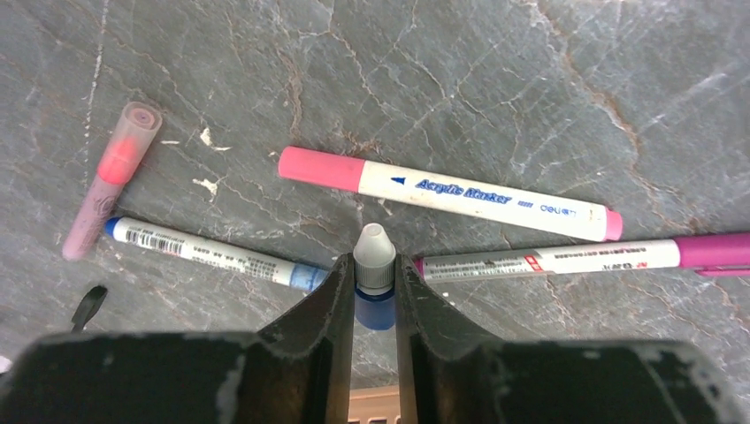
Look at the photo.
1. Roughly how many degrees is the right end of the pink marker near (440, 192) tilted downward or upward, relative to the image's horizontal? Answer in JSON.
{"direction": "down", "degrees": 12}
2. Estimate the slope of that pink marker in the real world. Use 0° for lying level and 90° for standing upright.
1°.
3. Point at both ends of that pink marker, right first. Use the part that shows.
(622, 229) and (279, 159)
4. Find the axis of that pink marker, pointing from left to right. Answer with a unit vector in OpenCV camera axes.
x=0.98, y=0.20, z=-0.08
